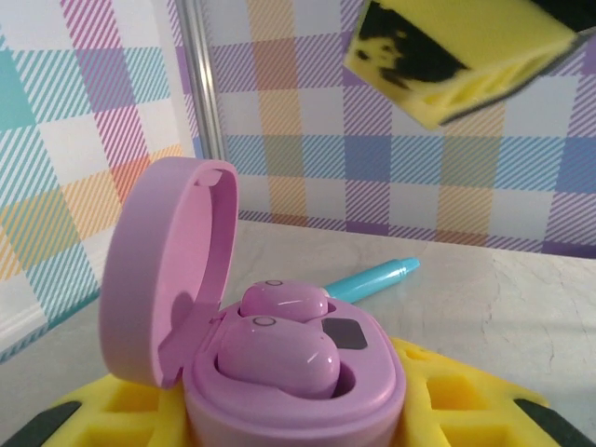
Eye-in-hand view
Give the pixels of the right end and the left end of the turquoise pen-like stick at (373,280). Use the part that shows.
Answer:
(419,261) and (328,298)
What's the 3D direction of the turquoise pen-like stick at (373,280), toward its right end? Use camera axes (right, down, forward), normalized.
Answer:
x=0.84, y=-0.23, z=0.50
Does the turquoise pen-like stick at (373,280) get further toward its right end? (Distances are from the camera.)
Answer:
yes
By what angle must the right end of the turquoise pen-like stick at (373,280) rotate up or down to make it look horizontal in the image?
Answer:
turn it down by 23 degrees
